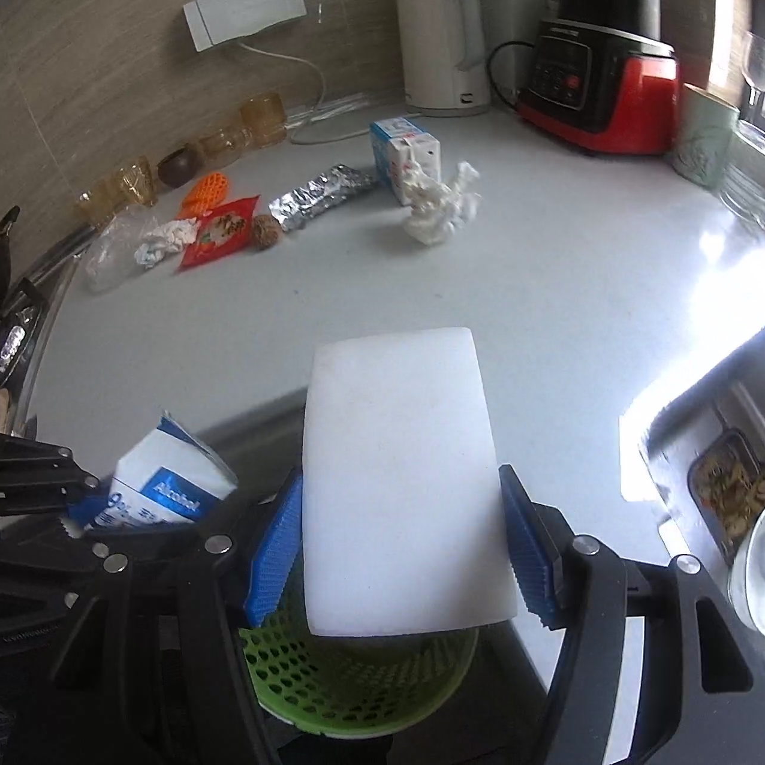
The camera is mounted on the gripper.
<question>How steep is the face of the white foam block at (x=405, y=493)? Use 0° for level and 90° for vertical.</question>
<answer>5°</answer>
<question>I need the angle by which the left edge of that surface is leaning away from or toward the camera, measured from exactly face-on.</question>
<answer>3° away from the camera</answer>
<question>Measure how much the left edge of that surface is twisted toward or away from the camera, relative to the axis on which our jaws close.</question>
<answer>4° away from the camera</answer>
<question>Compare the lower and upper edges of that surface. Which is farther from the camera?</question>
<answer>the upper edge</answer>
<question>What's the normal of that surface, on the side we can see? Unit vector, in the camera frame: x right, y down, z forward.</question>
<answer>(-0.11, -0.48, -0.87)</answer>
